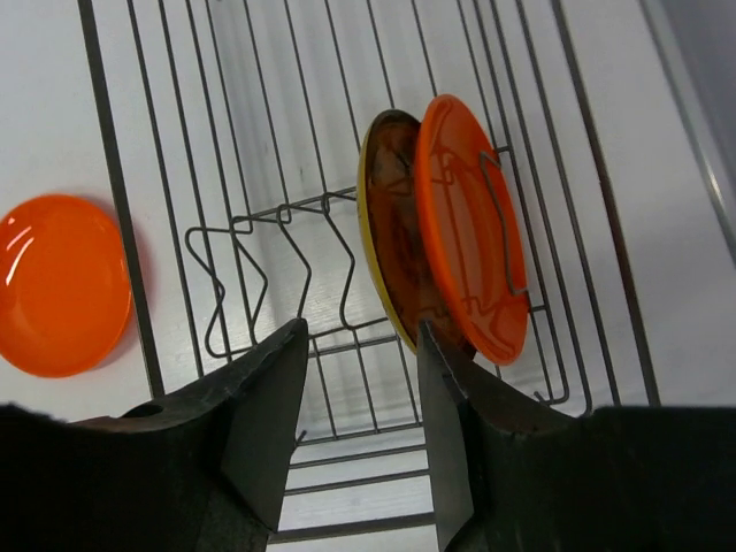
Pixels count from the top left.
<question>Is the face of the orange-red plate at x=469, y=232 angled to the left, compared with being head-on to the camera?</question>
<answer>nope</answer>
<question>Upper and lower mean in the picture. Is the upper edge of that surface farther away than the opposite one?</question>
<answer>yep</answer>
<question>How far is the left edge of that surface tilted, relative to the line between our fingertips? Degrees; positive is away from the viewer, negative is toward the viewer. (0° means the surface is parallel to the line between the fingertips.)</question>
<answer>-55</answer>
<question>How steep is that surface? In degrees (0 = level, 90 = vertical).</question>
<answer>67°</answer>
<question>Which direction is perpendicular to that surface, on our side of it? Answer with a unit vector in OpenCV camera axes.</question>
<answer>[0.81, -0.20, -0.56]</answer>
